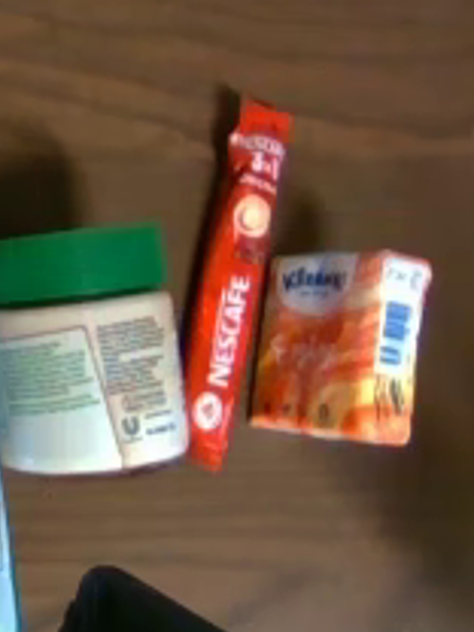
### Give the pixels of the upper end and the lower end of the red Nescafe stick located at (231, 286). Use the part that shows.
(266, 102) and (196, 466)

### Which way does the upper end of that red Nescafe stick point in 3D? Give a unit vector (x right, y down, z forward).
(0.17, -0.97, 0.15)

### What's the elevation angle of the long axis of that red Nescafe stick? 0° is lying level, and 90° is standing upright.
4 degrees.

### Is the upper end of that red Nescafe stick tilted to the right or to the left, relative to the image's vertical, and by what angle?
11 degrees to the right.

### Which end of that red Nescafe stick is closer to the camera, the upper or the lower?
The lower end.

